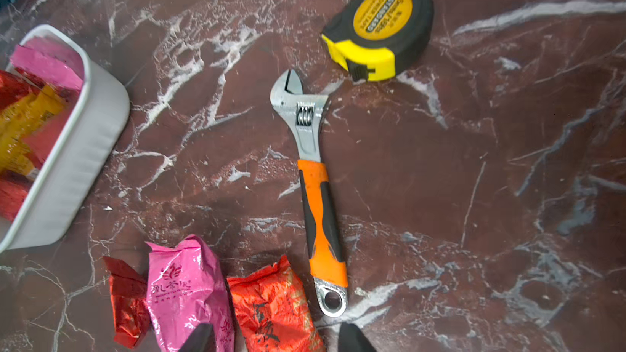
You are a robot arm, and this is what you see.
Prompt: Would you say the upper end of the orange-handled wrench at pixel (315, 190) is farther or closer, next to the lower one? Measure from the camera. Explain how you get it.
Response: Ends: upper (295, 68); lower (336, 316)
Axis, lower to upper (right, down, forward): [-0.17, -0.95, 0.26]
Result: farther

